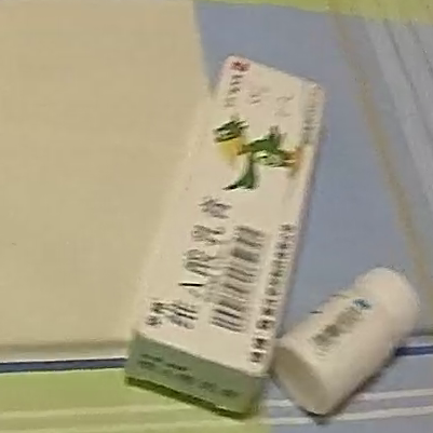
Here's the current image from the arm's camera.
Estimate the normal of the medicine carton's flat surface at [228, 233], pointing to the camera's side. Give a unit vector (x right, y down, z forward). [0.23, -0.60, -0.77]
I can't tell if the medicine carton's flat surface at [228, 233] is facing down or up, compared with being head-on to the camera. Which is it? up
